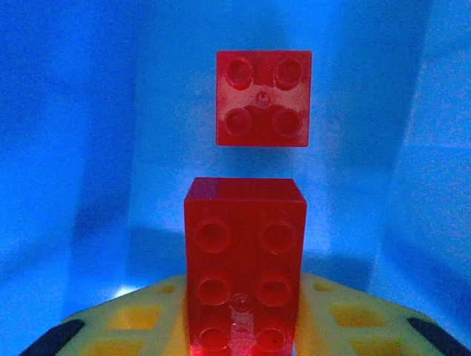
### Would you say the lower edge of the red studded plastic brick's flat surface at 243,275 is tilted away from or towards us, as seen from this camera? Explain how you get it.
Normal (right, down, forward): [0.00, 0.19, -0.98]
Result: away

